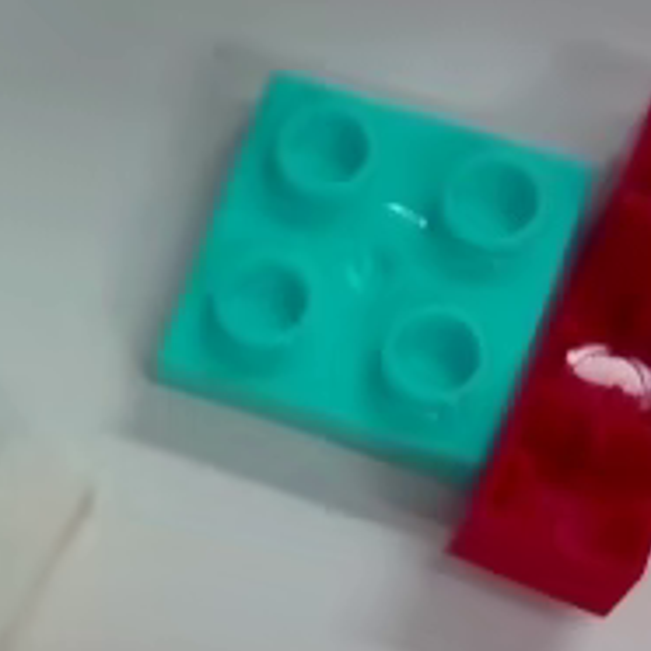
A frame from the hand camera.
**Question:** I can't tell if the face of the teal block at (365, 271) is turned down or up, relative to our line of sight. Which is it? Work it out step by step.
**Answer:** Normal (right, down, forward): (0.08, -0.25, -0.96)
Result: up

